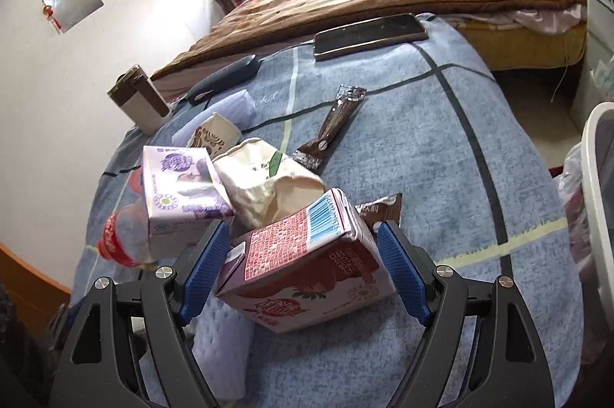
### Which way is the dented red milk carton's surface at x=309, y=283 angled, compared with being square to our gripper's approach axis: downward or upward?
Downward

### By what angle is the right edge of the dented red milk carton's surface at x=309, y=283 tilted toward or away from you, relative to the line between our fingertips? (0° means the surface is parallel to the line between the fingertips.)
5° away from me

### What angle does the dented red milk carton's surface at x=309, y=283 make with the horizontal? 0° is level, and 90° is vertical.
67°

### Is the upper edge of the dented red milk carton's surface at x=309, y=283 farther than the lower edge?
No

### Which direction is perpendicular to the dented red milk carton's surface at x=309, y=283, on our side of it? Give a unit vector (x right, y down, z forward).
[0.11, 0.53, -0.84]

